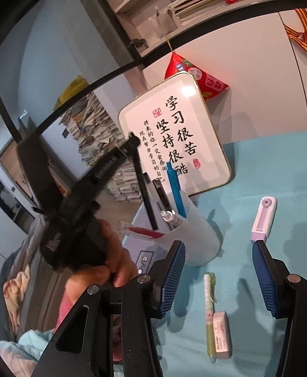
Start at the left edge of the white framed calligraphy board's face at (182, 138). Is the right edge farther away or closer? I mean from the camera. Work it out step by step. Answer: Normal (right, down, forward): (-0.48, 0.33, -0.81)
Result: Closer.
